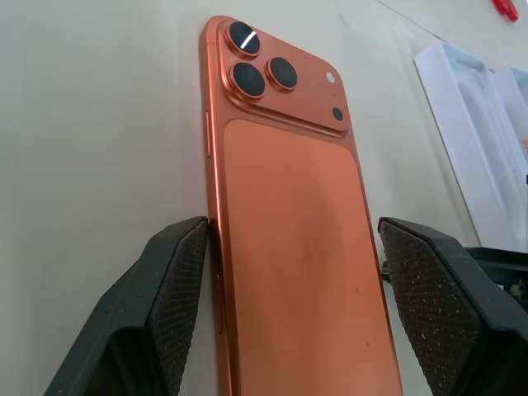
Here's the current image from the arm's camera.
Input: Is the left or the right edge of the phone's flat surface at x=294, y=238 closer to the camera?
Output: left
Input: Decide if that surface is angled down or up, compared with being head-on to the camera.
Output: up
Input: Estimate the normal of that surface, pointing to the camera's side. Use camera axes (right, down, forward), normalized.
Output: x=0.56, y=-0.26, z=-0.78
